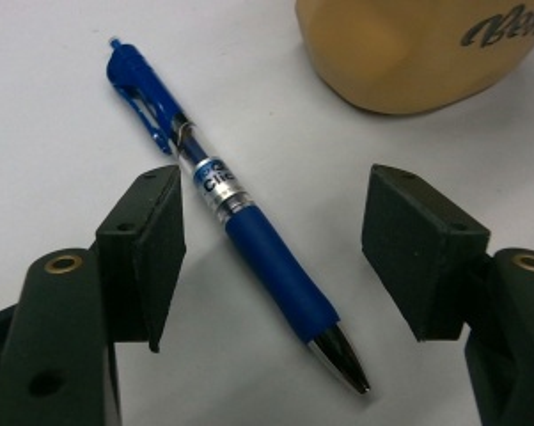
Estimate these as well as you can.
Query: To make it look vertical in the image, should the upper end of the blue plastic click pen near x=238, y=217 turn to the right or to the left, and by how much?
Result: turn it to the right by 37 degrees
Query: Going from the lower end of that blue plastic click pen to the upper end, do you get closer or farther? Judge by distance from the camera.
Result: farther
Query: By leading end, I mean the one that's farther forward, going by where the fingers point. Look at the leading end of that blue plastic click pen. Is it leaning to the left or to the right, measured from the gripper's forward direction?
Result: to the left
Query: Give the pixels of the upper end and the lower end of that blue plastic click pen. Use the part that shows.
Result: x=108, y=42 and x=368, y=389
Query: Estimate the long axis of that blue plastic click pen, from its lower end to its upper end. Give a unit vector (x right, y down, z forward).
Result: [-0.57, -0.72, 0.40]
